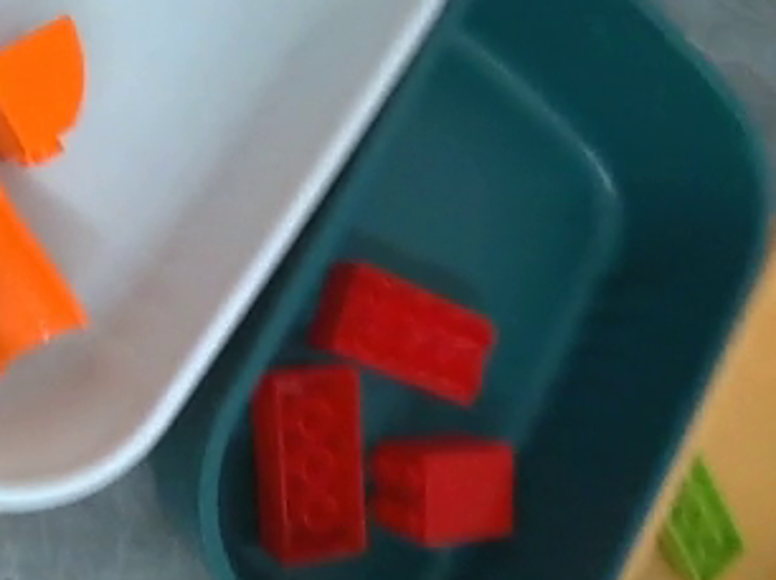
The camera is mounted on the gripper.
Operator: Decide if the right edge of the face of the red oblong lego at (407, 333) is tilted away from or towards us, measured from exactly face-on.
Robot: away
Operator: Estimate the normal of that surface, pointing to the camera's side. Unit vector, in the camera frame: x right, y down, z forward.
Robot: [0.56, 0.05, -0.83]
